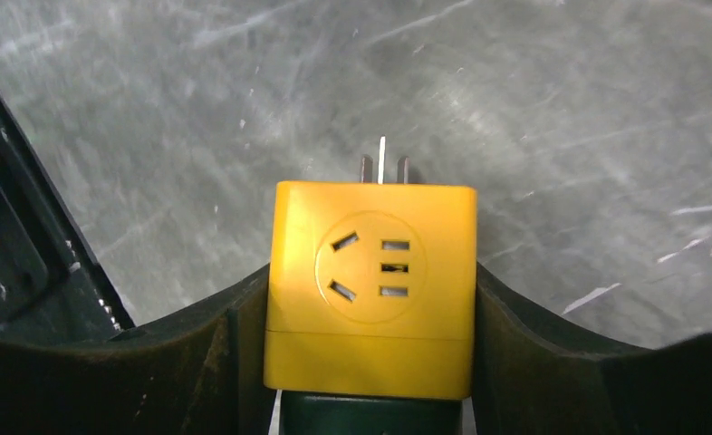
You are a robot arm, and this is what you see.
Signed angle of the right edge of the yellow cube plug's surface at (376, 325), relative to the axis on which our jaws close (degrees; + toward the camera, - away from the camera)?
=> 3
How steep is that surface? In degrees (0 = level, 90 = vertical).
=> 15°
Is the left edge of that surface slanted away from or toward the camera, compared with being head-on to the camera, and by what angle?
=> 5° away
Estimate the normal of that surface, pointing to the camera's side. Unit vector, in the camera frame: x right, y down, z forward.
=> x=-0.14, y=-0.11, z=-0.98
